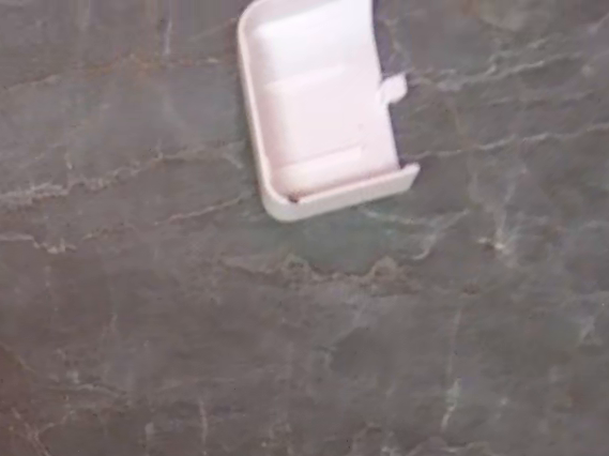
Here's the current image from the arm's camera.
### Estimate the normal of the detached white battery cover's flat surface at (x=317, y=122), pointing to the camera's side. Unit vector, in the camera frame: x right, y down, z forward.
x=0.20, y=-0.48, z=-0.85

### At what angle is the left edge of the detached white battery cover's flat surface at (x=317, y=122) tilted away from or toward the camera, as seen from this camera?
13° toward the camera

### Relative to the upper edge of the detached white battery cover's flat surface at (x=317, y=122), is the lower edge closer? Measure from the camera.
yes

